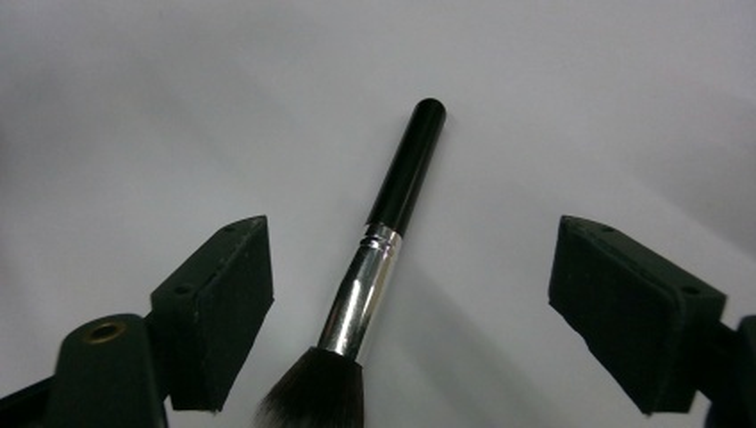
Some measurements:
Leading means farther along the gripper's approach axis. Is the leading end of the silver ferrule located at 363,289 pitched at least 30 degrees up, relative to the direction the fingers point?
yep

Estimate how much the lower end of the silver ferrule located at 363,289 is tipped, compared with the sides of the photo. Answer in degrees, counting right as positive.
-20

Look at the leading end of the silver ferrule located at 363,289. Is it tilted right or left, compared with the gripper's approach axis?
right

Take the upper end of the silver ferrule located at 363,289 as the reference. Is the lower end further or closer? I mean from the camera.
closer

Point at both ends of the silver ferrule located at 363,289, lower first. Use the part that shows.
339,355 and 386,226

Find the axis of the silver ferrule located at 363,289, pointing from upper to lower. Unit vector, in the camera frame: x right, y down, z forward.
(-0.31, 0.79, -0.53)

